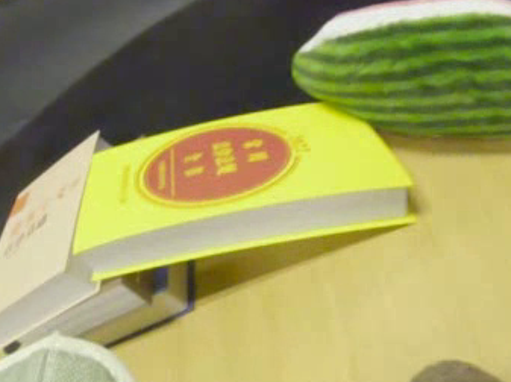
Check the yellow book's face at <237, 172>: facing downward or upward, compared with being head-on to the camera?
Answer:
up
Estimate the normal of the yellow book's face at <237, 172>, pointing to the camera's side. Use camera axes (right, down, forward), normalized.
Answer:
x=-0.22, y=-0.79, z=-0.58
